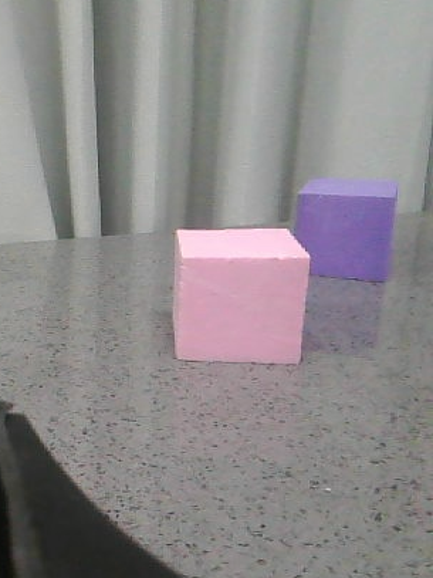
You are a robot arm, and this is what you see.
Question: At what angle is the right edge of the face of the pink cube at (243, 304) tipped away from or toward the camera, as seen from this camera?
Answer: Away by 6 degrees

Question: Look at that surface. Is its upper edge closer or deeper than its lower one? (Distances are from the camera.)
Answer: Closer

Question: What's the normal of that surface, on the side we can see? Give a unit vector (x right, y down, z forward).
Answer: (0.07, 0.32, -0.94)

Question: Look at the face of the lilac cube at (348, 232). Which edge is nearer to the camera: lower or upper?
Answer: Upper

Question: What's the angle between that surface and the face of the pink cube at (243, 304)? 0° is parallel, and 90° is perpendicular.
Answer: 18 degrees

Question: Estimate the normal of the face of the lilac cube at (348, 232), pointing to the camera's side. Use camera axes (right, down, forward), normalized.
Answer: (-0.25, 0.31, -0.92)

